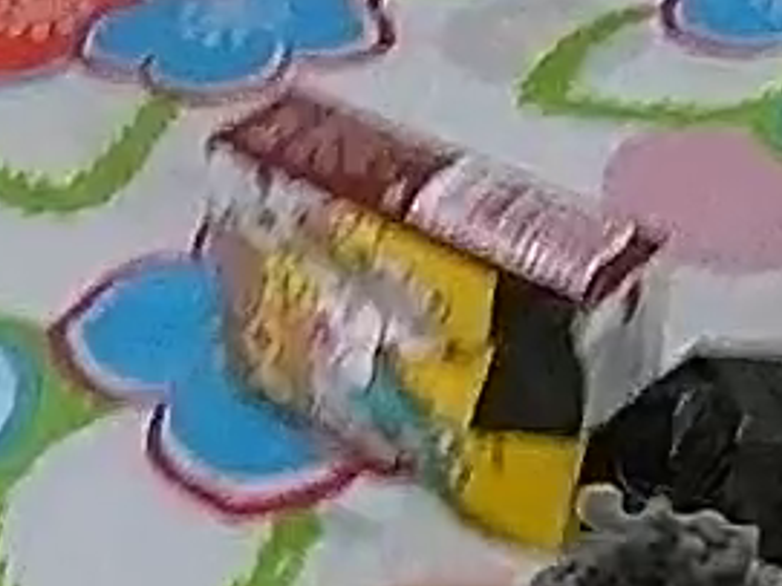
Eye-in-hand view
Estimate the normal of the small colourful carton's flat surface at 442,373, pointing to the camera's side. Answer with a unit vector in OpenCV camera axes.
[-0.62, 0.34, -0.71]
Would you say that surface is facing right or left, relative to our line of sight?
left
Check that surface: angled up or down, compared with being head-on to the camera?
down
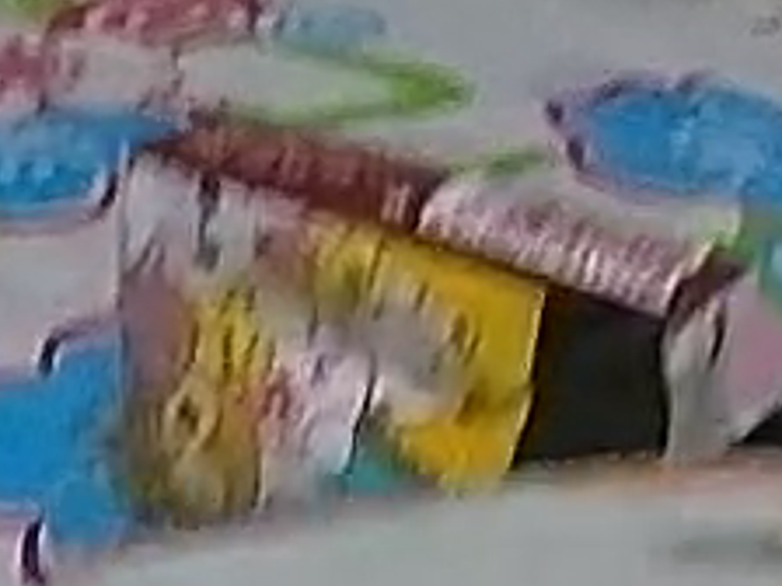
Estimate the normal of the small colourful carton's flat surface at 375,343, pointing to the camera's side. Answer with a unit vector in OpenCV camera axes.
[-0.48, 0.21, -0.85]
